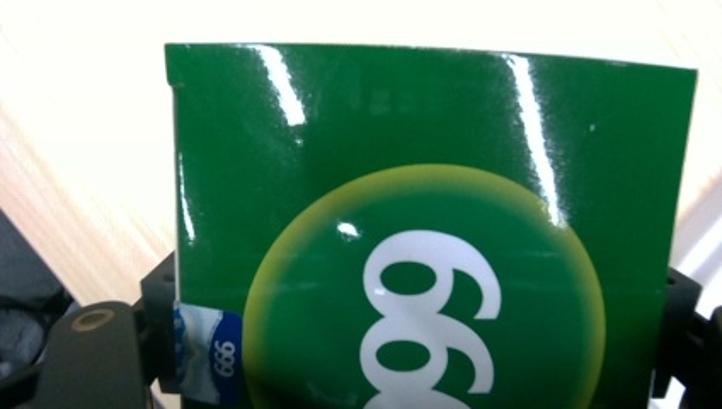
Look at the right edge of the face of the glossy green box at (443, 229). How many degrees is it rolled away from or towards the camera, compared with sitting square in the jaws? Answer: towards by 1 degree
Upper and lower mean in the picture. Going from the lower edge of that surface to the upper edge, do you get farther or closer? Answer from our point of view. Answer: closer
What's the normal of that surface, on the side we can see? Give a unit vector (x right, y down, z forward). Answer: (-0.01, 0.17, -0.99)
